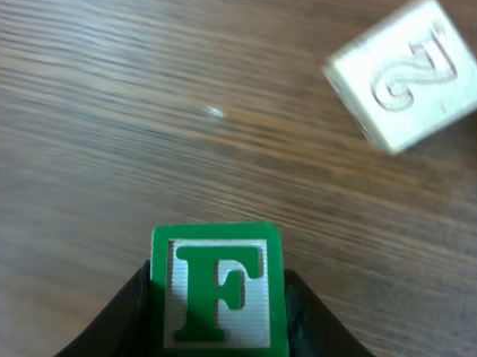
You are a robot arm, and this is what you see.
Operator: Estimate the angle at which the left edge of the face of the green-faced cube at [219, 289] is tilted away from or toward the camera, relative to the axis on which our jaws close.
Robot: away from the camera by 2 deg
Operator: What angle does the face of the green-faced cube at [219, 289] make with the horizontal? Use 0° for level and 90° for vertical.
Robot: 26 deg
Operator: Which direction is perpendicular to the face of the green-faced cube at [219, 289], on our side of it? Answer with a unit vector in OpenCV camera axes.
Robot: [0.01, -0.23, -0.97]
